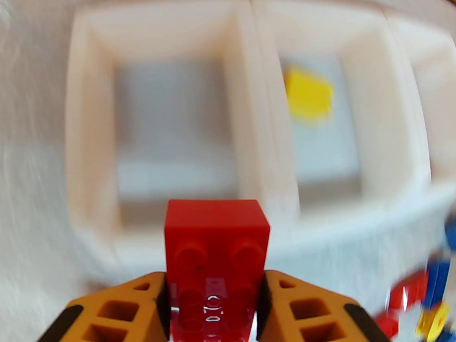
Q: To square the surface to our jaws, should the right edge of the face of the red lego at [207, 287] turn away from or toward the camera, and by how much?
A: Turn it away from the camera by 2 degrees
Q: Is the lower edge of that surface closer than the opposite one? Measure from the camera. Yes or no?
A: No
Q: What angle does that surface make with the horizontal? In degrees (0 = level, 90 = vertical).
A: 16 degrees
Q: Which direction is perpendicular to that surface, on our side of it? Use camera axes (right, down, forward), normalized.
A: [0.09, 0.24, -0.97]
